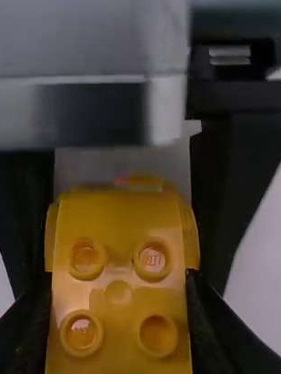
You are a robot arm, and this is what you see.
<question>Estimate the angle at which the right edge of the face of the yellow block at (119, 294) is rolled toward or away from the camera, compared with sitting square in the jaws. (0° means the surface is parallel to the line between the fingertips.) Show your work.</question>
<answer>Normal (right, down, forward): x=0.08, y=-0.33, z=-0.94
Line between the fingertips: x=1.00, y=-0.01, z=0.06
Result: 2 deg away from the camera.</answer>
